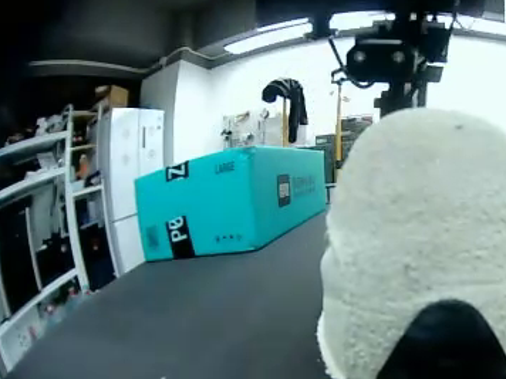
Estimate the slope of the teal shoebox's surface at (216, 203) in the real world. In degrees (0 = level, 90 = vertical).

90°

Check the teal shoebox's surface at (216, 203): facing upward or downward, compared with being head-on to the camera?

downward

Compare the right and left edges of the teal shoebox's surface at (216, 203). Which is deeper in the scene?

the left edge

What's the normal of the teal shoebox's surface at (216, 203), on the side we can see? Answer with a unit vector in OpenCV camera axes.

[-0.46, 0.10, -0.88]

